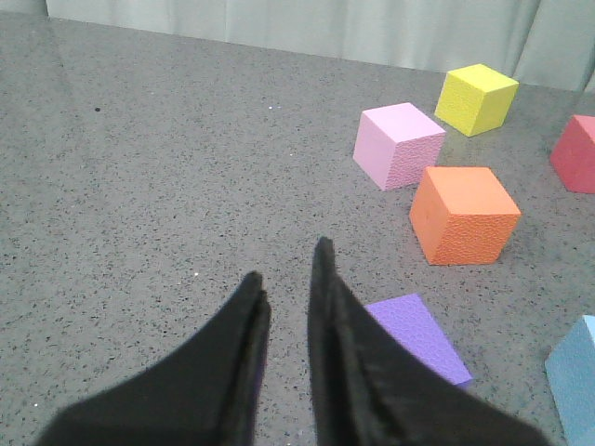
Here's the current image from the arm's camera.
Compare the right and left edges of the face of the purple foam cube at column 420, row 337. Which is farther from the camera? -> Right
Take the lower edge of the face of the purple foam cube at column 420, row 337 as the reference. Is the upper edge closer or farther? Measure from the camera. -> Farther
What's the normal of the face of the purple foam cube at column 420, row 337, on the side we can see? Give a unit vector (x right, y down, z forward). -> x=0.08, y=-0.73, z=-0.68
